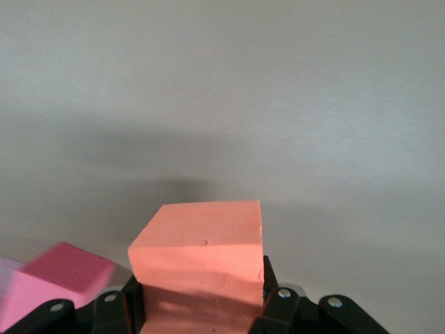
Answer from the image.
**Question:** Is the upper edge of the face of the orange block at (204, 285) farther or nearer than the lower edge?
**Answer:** Nearer

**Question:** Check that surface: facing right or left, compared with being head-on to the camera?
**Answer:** Left

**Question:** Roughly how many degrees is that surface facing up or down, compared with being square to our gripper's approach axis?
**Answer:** Down by 6 degrees

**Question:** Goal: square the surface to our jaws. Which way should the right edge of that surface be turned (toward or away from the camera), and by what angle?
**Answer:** Turn it away from the camera by 6 degrees

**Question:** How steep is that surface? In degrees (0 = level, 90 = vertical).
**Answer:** 7 degrees

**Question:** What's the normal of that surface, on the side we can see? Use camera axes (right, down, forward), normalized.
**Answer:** x=-0.10, y=0.22, z=-0.97

